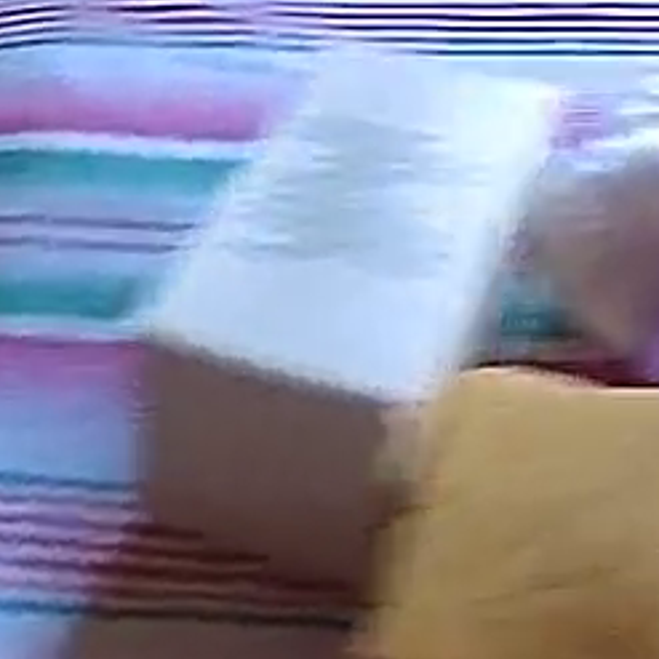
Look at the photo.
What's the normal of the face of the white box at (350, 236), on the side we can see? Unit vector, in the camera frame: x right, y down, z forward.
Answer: (0.04, -0.71, -0.71)
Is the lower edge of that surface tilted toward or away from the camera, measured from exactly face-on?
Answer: toward
